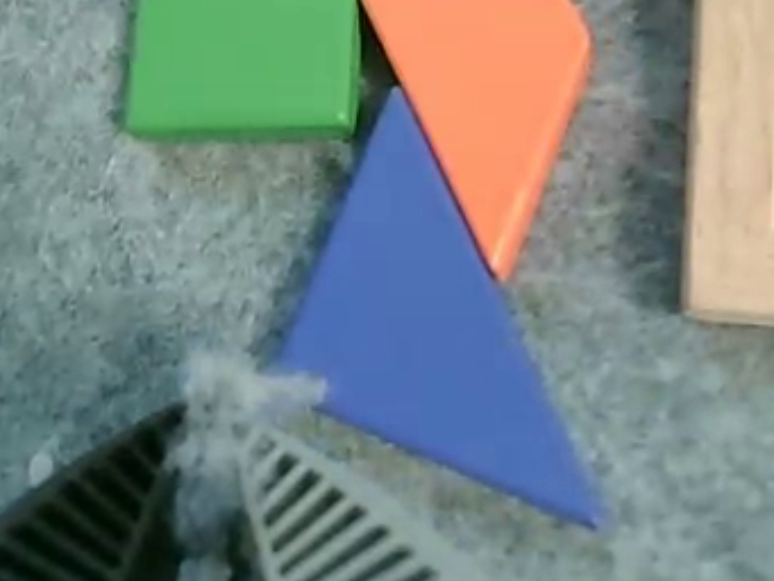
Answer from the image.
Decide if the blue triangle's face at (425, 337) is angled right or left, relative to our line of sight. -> Left
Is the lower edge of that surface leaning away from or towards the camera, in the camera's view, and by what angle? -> Towards by 6 degrees
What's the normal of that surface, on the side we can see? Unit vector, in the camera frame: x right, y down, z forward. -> [-0.20, -0.15, -0.97]
